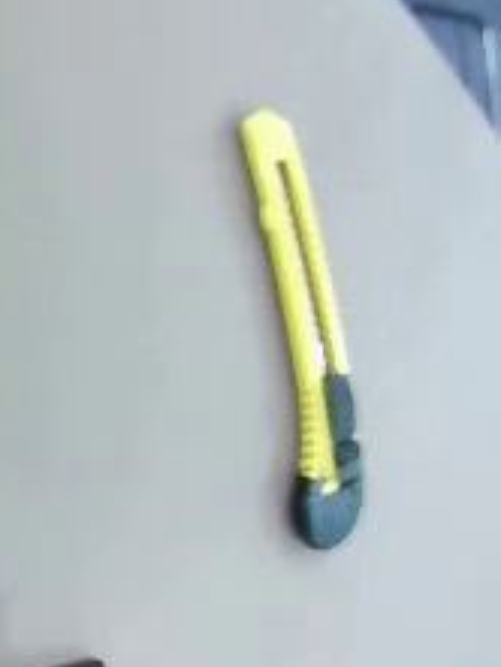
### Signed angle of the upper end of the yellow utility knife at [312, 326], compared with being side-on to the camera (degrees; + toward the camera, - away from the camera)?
-1

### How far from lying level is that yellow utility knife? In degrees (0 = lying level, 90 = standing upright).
3 deg

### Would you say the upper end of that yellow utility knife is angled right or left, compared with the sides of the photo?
left

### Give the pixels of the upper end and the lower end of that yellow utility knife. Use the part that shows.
[263, 110] and [342, 545]

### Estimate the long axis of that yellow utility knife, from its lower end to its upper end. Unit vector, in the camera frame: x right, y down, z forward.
[-0.20, -0.98, 0.03]

